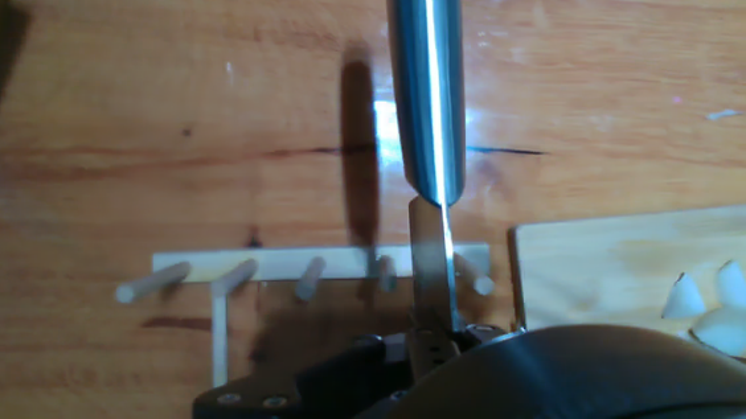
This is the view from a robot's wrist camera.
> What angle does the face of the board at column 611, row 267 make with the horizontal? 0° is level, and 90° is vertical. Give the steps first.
Normal (right, down, forward): (0.03, 0.00, -1.00)
Up: (0.02, 0.00, -1.00)
Result: 1 degree.
